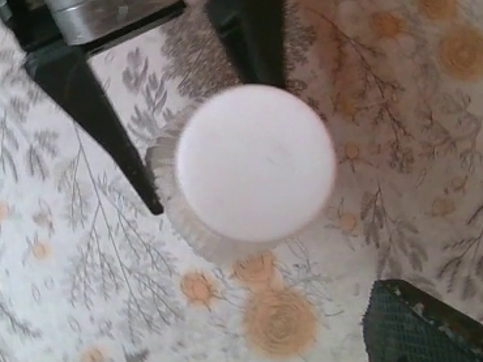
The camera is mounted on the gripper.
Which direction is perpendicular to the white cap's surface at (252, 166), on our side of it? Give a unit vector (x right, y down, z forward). (0.17, 0.01, -0.99)
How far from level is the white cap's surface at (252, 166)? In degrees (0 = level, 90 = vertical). 5 degrees.
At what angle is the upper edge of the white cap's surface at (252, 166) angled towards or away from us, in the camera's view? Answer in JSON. {"direction": "away", "degrees": 1}
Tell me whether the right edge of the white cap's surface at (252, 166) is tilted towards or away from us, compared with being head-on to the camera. Away.
